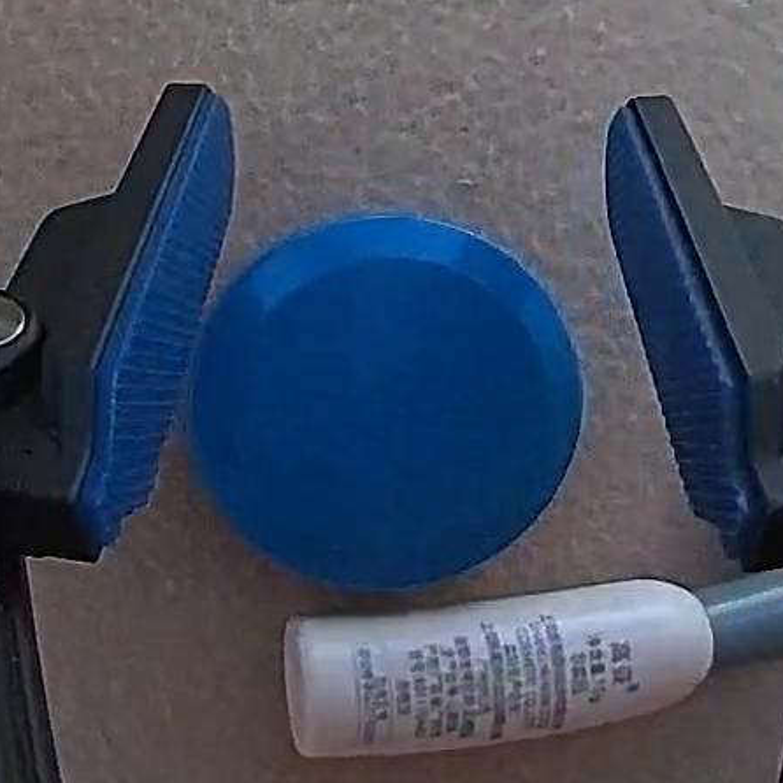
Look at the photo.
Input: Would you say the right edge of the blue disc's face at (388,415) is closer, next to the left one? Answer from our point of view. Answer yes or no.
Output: no
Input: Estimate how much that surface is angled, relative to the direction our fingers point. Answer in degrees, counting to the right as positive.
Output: 15
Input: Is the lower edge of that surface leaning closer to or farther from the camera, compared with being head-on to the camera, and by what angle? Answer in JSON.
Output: {"direction": "farther", "degrees": 8}
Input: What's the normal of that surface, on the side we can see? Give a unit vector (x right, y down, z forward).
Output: (0.20, 0.12, -0.97)
